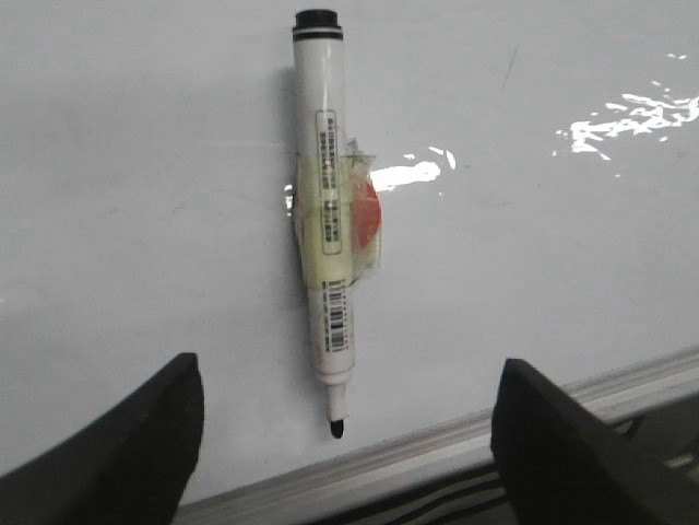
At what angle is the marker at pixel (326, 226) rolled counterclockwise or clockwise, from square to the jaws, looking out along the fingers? Counterclockwise by 5°
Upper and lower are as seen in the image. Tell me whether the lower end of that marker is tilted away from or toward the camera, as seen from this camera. Away
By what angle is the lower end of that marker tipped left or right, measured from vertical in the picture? Right by 3°
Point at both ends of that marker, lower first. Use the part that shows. (337, 438) and (315, 10)
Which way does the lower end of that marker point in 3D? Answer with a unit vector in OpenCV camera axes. [0.04, 0.97, 0.25]
